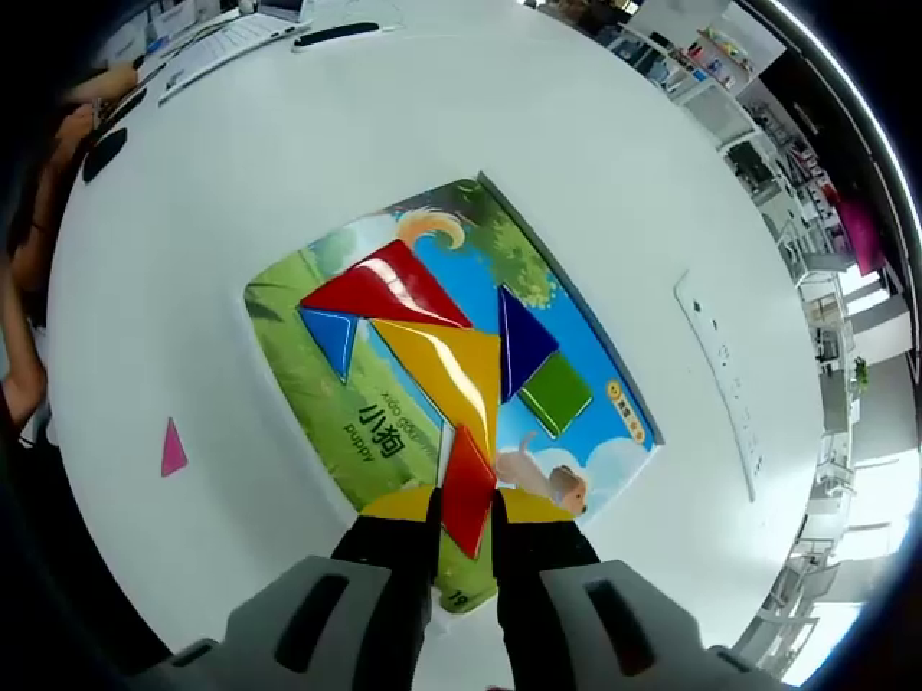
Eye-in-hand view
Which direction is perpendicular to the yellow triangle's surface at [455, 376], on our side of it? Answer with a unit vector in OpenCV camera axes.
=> x=0.20, y=-0.23, z=-0.95
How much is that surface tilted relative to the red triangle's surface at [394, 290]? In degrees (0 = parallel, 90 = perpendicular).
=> 1°.
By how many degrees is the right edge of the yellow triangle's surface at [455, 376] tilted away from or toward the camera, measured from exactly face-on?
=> Away by 11°.
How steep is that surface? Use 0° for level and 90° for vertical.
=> 2°.
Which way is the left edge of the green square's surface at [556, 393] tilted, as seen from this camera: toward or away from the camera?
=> Toward.
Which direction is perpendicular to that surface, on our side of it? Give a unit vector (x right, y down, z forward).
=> x=0.19, y=-0.22, z=-0.96
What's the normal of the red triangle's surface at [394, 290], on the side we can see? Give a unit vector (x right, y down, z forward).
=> x=0.20, y=-0.25, z=-0.95
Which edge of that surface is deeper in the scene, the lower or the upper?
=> Upper.
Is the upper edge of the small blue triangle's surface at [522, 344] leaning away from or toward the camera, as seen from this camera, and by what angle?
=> Away by 15°.
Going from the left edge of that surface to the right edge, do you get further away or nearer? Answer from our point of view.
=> Further away.
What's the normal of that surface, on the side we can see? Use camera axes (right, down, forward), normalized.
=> x=0.19, y=-0.23, z=-0.95
